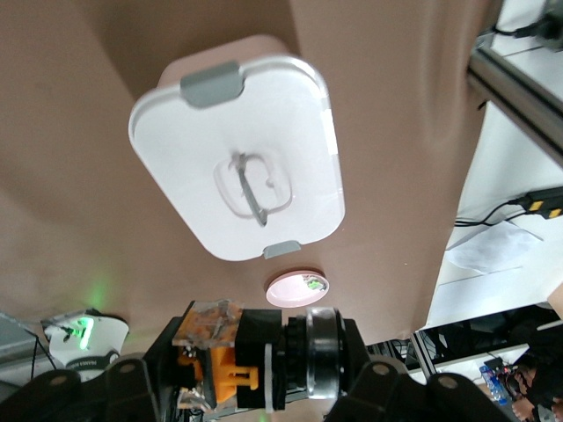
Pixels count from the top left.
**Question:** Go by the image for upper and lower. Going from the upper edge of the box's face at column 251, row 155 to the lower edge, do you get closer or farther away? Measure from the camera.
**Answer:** Farther away.

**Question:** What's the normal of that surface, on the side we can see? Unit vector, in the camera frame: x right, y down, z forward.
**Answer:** x=0.15, y=0.74, z=-0.66

